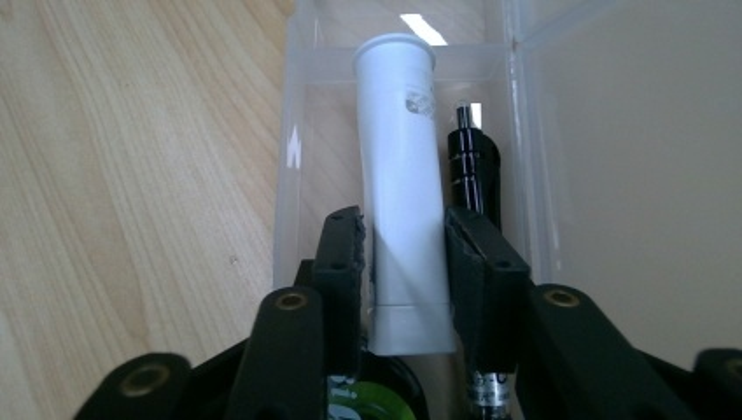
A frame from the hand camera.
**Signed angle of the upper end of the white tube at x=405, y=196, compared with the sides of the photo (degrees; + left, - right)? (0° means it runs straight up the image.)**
4

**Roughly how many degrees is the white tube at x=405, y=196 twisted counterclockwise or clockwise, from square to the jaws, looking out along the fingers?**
3° counterclockwise

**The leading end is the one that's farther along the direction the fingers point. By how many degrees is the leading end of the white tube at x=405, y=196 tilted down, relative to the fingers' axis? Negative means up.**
-61

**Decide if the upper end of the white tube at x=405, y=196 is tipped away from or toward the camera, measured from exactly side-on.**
Away from the camera

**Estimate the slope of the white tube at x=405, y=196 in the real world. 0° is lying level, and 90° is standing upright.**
0°

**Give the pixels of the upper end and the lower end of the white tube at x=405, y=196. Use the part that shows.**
x=394, y=34 and x=414, y=354

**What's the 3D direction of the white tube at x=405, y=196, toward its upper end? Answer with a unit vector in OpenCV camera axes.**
(-0.04, -0.98, 0.19)

